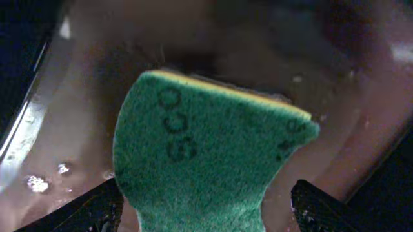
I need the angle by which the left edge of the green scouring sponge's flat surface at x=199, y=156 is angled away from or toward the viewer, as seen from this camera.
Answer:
4 degrees away.
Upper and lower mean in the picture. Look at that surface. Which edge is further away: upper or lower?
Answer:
Lower.
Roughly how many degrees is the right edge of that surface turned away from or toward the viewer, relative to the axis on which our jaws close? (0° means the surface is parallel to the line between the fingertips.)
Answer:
2 degrees toward.
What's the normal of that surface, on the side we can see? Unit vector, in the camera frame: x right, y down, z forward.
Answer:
(-0.04, 0.36, -0.93)
